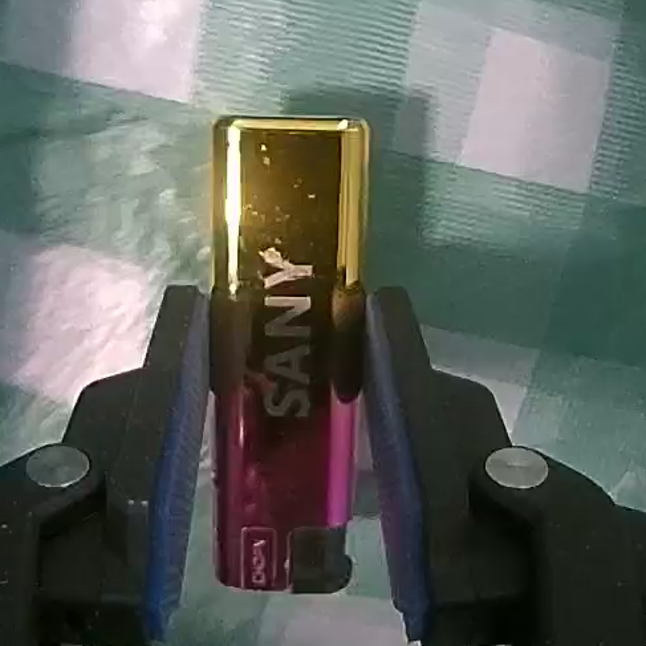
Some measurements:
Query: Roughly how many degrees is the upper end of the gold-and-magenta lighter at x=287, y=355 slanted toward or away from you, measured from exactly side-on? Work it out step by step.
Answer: Ends: upper x=288, y=117; lower x=285, y=590
Axis, lower to upper (right, down, forward): (0.01, -0.96, -0.27)
Result: toward by 20°
